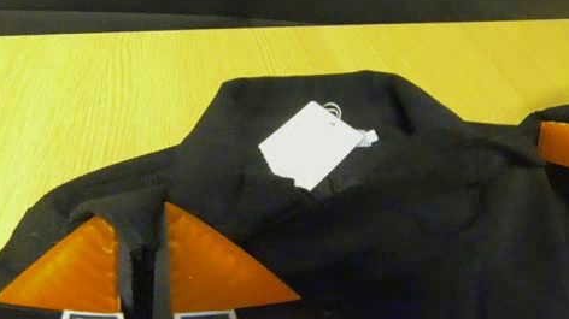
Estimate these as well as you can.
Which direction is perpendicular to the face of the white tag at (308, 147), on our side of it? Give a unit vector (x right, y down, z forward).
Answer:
x=0.19, y=-0.49, z=-0.85
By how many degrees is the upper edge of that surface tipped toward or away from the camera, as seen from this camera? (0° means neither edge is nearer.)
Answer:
32 degrees away
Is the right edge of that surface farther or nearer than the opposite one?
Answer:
farther
